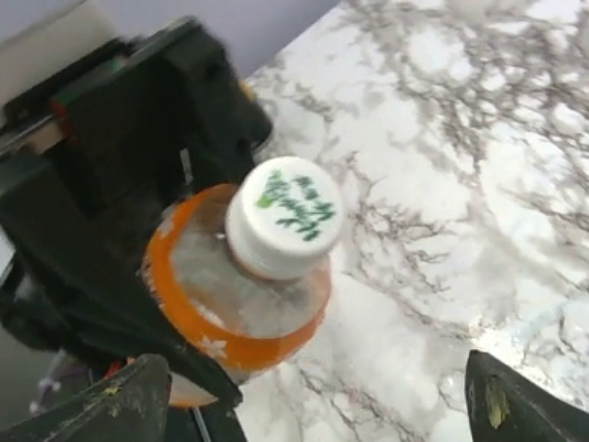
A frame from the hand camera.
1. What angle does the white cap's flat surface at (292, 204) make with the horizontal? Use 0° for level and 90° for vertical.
48°.
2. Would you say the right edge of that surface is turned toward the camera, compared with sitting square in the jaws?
Nope.
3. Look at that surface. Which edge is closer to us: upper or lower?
Lower.
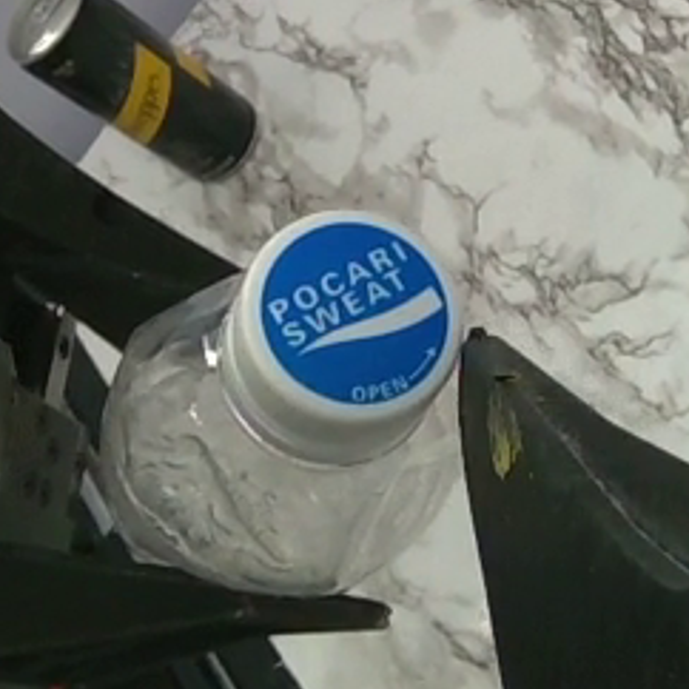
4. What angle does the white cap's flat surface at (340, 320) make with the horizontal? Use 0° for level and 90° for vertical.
45°.
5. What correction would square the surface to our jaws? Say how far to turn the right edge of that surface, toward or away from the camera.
Turn it 5° toward the camera.
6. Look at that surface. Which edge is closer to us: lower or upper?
Lower.
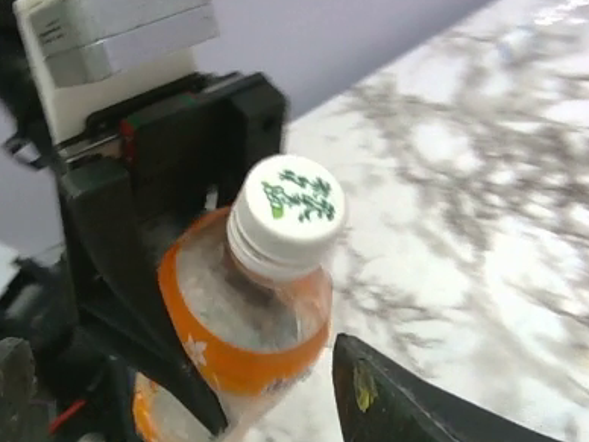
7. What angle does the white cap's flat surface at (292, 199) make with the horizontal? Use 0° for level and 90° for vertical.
39°.
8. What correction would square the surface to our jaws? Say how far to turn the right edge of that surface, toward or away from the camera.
Turn it 7° toward the camera.
